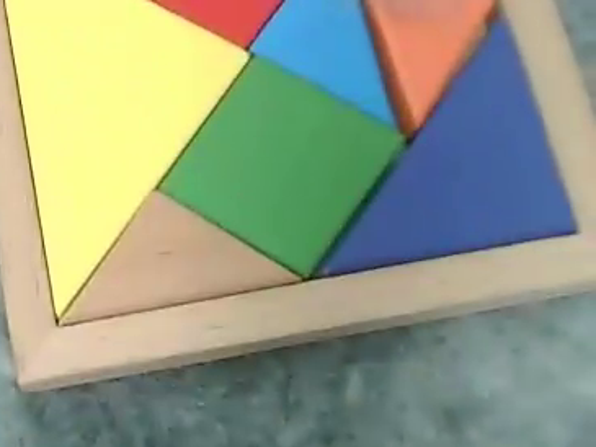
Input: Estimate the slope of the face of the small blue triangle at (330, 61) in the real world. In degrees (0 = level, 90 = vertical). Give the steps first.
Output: Normal (right, down, forward): (0.21, -0.42, -0.89)
Up: (0.16, -0.41, -0.90)
Result: 3°.
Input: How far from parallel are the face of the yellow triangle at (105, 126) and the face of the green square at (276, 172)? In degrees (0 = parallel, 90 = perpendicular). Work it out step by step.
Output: Normal (right, down, forward): (0.16, -0.41, -0.90)
Other normal: (0.19, -0.40, -0.90)
Result: 2°.
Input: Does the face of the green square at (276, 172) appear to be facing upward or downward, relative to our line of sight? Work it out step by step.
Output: Normal (right, down, forward): (0.19, -0.40, -0.90)
Result: Up.
